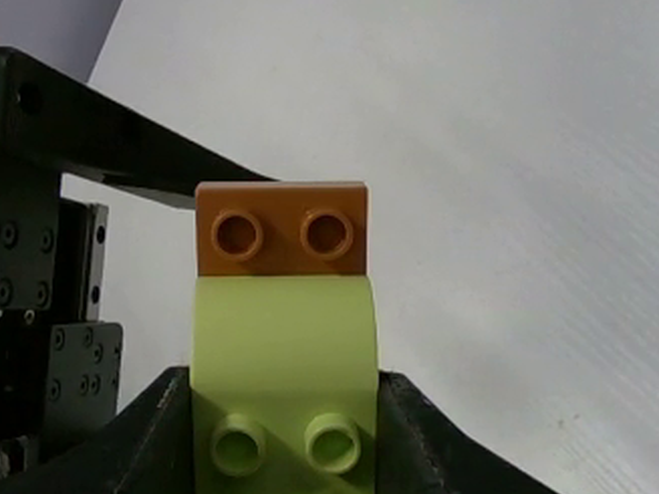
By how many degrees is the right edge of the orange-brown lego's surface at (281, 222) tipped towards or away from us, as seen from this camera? 0 deg
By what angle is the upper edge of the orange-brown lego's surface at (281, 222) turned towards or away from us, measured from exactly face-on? 2 deg towards
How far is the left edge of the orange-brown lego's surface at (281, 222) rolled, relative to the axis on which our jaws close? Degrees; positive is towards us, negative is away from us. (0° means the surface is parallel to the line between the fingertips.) 1
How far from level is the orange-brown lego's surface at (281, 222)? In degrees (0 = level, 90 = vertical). 49 deg
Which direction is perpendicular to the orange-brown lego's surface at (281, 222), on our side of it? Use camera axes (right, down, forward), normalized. x=0.06, y=0.07, z=-1.00
